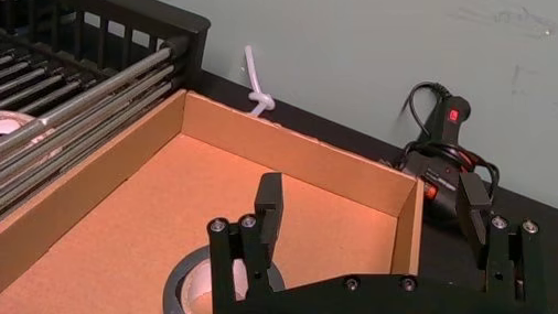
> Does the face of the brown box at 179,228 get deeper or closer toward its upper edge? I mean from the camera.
Deeper
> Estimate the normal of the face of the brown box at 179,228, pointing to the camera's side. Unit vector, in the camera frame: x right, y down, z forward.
x=0.19, y=-0.77, z=-0.61
